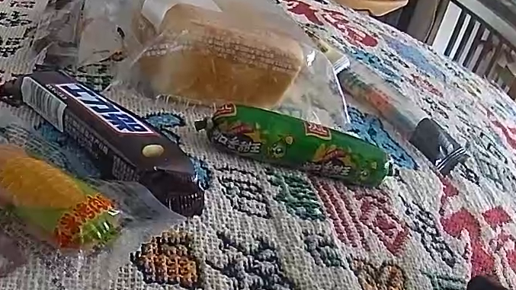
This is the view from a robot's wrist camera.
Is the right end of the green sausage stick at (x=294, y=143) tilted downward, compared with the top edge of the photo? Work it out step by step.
Ends: right (x=392, y=172); left (x=194, y=122)
Result: Yes
